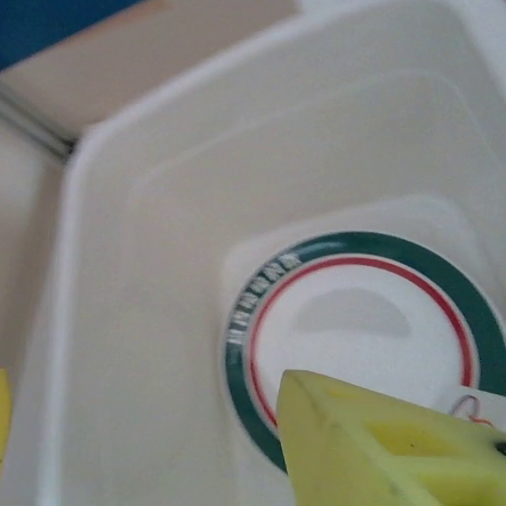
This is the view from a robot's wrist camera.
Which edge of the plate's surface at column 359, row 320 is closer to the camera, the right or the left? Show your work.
Normal (right, down, forward): x=-0.43, y=-0.36, z=-0.83
Result: the right edge
